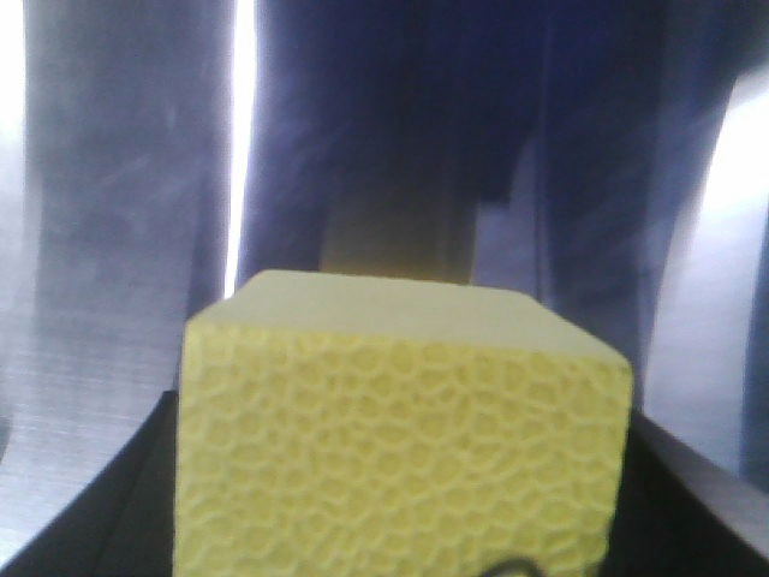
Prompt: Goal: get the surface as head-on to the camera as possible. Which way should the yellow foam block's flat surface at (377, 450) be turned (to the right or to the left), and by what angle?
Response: turn it 2° left

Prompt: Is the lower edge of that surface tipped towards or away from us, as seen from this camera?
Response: away

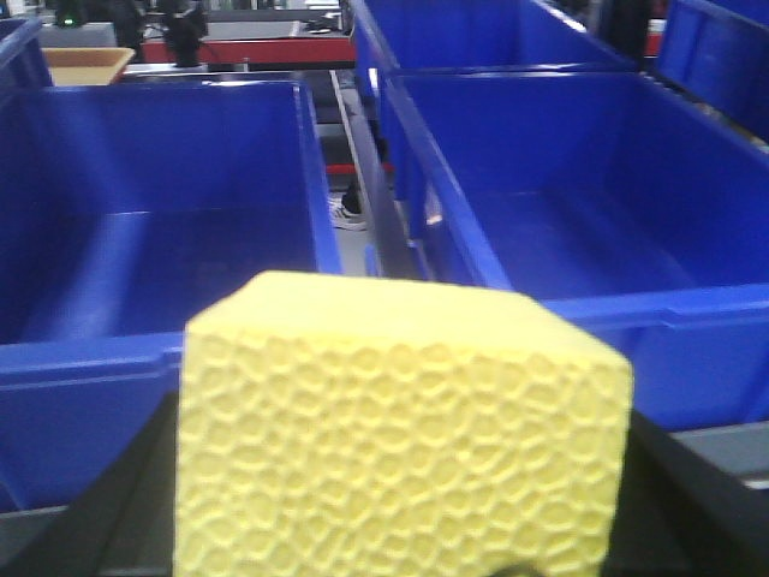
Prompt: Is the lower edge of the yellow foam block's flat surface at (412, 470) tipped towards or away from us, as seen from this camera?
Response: away

